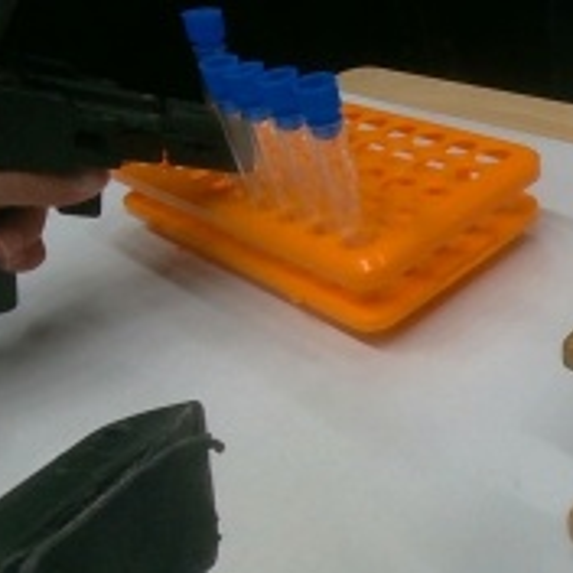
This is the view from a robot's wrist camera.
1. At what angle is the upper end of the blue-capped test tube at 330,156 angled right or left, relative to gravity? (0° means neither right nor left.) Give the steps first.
Ends: upper 314,72; lower 345,234
Axis, lower to upper (right, down, forward): (-0.20, -0.74, -0.65)
Up: (-0.28, -0.82, -0.51)
Result: 4 degrees right
